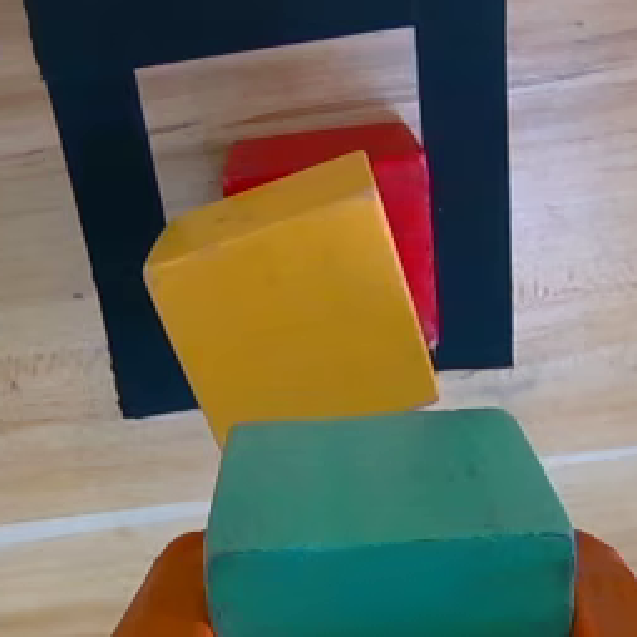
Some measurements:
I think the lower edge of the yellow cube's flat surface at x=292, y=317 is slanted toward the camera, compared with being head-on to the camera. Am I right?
no
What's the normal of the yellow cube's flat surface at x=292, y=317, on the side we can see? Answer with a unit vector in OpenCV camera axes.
(0.02, 0.32, -0.95)
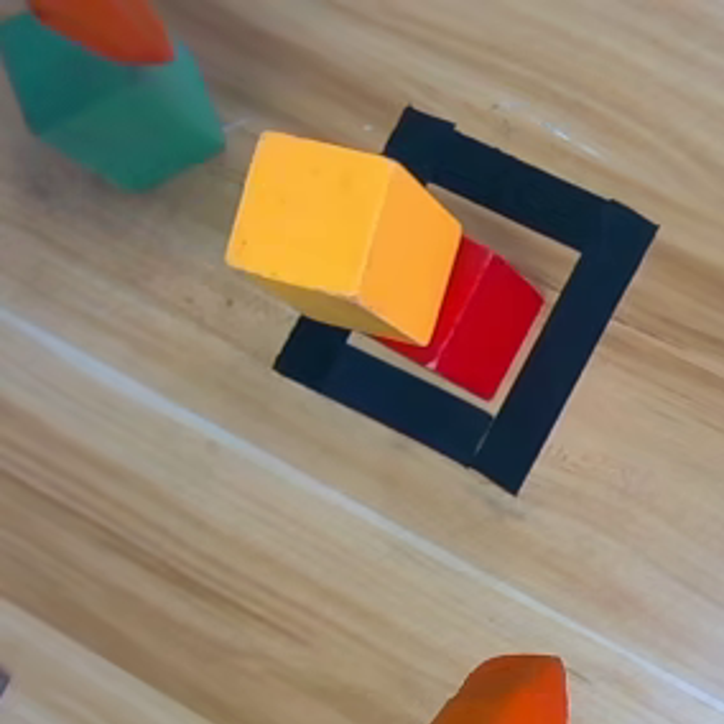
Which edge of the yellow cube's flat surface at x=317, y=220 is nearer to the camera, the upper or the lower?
the lower edge
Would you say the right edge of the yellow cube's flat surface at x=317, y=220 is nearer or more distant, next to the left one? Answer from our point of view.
nearer
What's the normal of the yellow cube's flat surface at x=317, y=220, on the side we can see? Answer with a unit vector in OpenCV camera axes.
(-0.52, -0.25, -0.82)
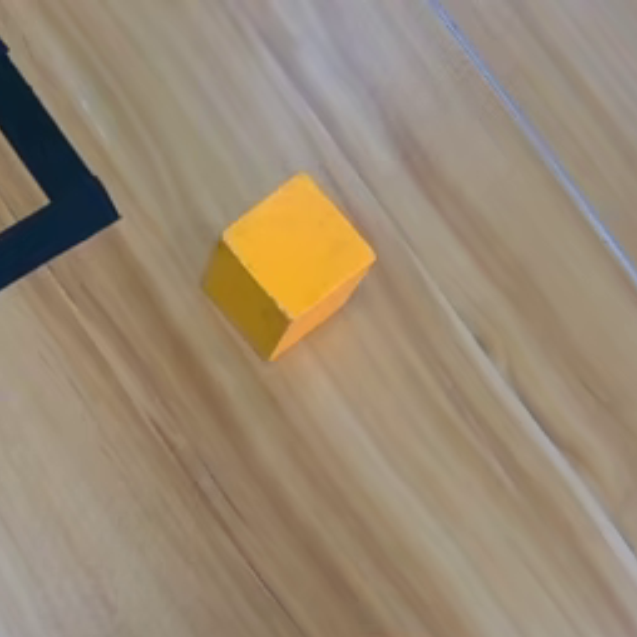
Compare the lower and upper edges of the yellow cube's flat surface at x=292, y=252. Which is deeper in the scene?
the upper edge
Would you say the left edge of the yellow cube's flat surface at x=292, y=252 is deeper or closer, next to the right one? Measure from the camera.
closer
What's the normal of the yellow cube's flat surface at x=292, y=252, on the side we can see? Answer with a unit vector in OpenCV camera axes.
(0.25, -0.38, -0.89)
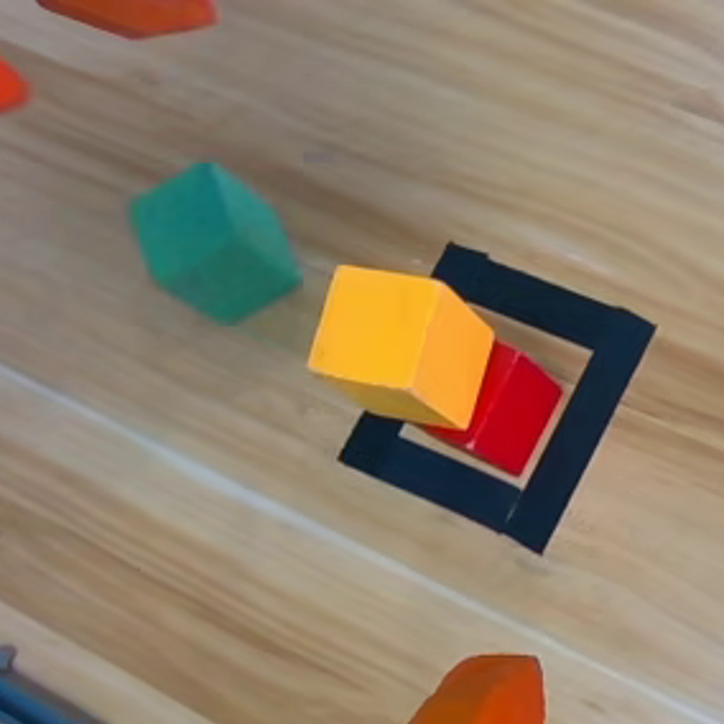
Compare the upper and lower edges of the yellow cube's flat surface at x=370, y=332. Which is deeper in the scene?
the upper edge
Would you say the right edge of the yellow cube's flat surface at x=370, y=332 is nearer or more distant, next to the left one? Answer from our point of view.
nearer
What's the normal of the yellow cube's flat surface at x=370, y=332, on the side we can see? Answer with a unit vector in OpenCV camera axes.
(-0.54, -0.35, -0.77)
